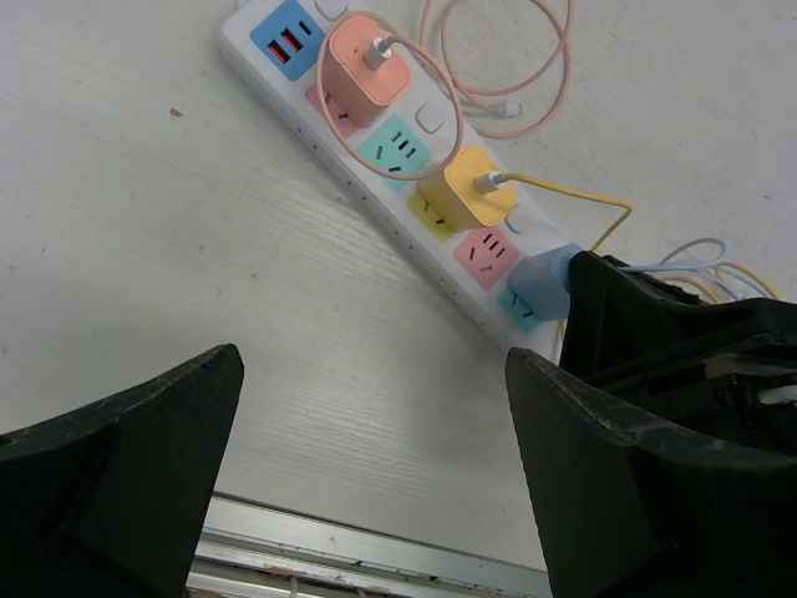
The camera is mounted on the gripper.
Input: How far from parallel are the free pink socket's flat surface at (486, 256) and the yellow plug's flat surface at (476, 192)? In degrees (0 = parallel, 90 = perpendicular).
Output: 4 degrees
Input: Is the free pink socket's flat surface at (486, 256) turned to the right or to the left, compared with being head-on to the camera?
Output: Right
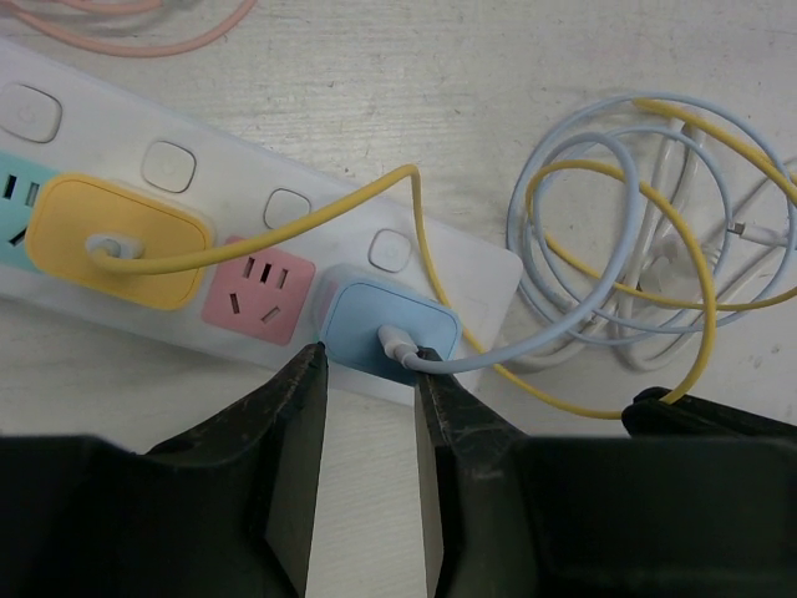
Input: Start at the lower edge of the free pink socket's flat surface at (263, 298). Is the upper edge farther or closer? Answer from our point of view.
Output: Closer
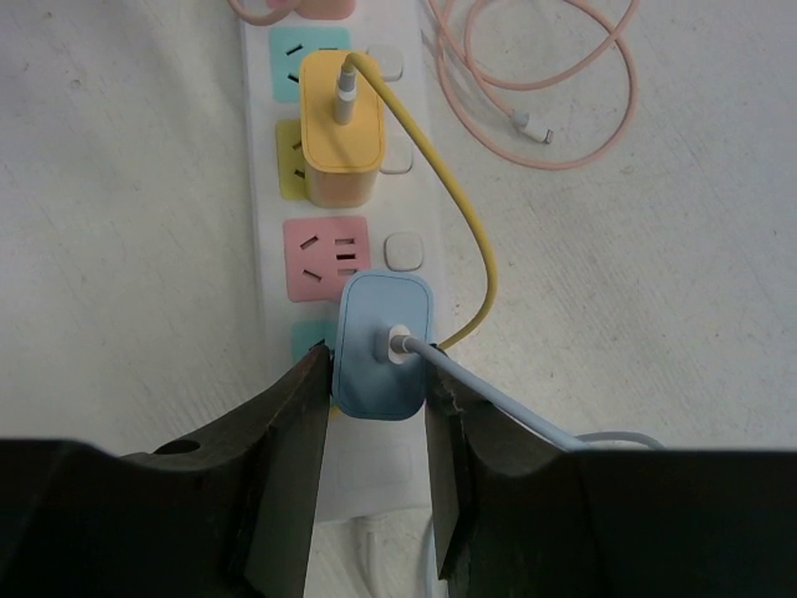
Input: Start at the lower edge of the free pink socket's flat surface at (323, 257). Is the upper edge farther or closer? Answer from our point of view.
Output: Farther
